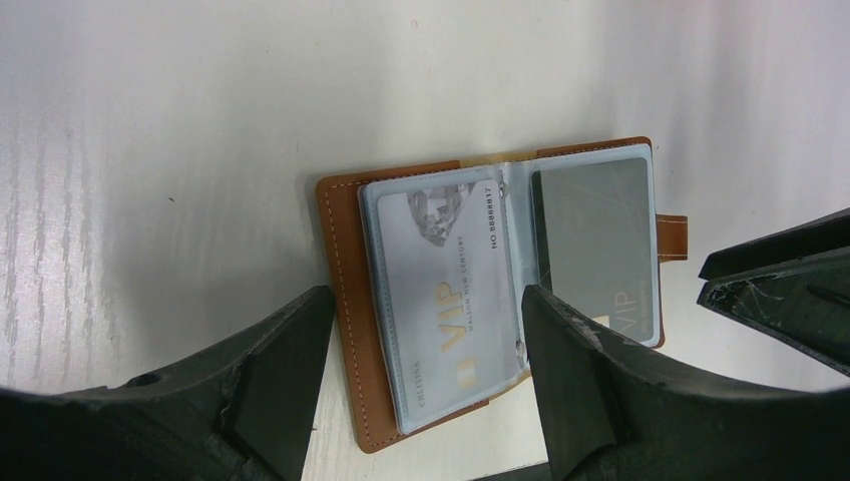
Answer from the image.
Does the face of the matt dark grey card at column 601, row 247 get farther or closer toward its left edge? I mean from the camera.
Closer.
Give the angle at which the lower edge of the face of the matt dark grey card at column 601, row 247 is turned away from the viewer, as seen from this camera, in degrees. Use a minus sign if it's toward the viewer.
6
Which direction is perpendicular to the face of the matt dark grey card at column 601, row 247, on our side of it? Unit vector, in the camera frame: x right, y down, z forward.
x=0.25, y=0.07, z=-0.97
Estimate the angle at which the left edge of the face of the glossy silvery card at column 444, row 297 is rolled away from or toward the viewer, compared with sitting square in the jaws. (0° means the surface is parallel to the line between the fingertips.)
Toward the viewer by 32°.
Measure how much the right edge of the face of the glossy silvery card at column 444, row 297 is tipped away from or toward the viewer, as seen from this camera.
Away from the viewer by 34°.
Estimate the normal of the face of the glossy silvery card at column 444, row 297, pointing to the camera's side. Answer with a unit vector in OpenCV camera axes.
x=0.51, y=0.06, z=-0.86
